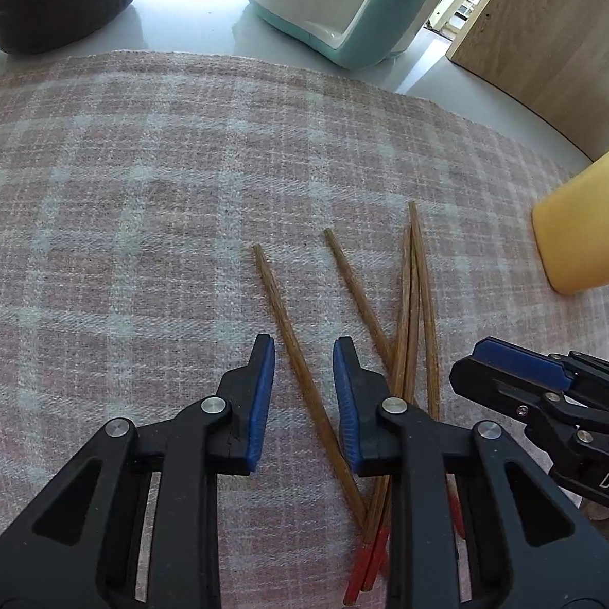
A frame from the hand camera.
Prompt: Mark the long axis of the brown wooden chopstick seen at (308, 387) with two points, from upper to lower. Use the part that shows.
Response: (256, 244) and (365, 525)

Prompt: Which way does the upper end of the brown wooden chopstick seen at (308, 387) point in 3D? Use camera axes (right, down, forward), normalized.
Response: (-0.35, -0.93, 0.07)

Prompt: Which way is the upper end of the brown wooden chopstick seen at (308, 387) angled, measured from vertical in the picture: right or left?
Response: Left

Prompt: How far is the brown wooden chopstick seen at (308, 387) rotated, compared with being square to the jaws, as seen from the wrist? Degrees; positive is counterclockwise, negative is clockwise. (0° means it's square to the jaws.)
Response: 23

